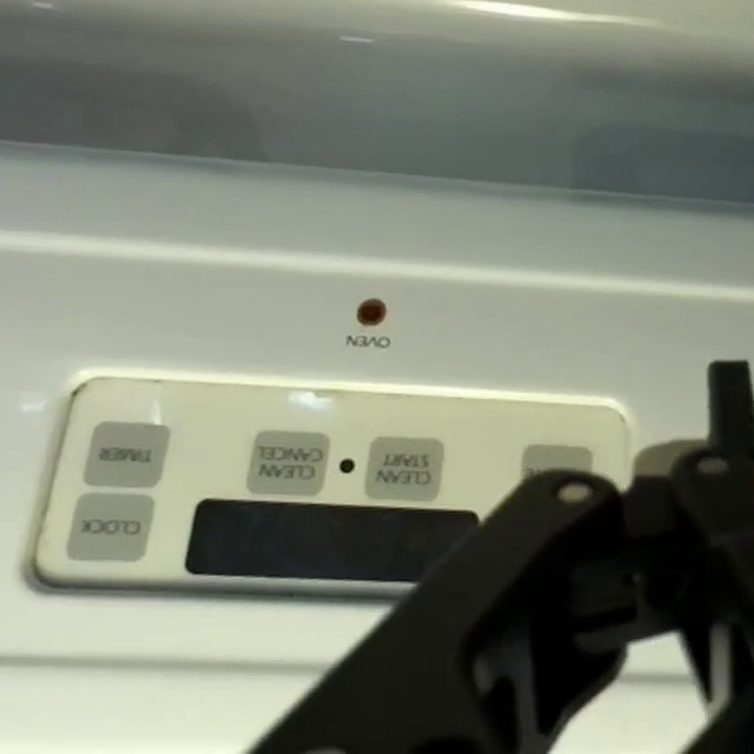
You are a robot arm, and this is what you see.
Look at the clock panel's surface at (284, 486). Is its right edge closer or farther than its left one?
Closer
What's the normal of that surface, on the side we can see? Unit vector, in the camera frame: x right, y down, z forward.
(-0.19, -0.18, -0.97)
